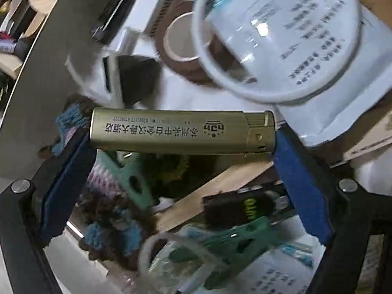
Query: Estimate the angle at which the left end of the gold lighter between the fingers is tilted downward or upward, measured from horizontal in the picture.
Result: Upward by 2 degrees
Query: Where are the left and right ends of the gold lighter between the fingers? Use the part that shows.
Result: (90, 126) and (275, 134)
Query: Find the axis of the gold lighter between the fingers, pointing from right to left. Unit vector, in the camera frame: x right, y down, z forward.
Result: [-1.00, -0.03, -0.03]
